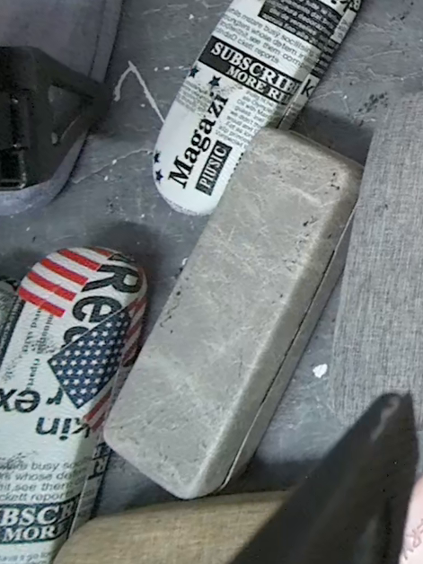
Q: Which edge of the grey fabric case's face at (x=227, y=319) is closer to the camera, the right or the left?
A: The right edge.
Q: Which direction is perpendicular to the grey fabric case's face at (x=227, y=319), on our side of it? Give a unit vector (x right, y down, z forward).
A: (-0.66, -0.08, -0.75)
